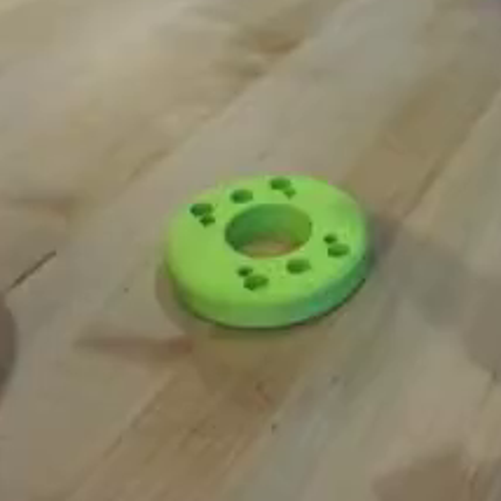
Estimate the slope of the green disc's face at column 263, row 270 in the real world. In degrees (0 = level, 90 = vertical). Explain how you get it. Normal (right, down, forward): x=-0.10, y=-0.74, z=-0.67
Up: x=-0.10, y=-0.74, z=-0.66
Result: 0 deg
